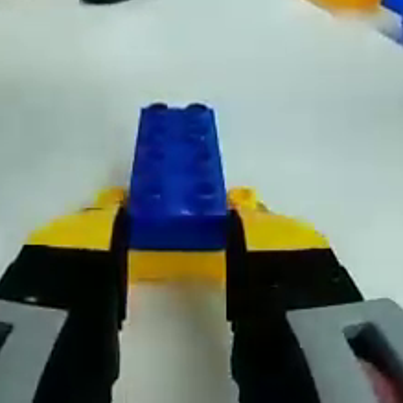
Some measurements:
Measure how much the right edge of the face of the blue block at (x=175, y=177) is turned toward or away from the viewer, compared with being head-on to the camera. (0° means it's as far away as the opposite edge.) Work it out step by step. Normal (right, down, forward): [0.04, -0.68, -0.73]
Result: 1° away
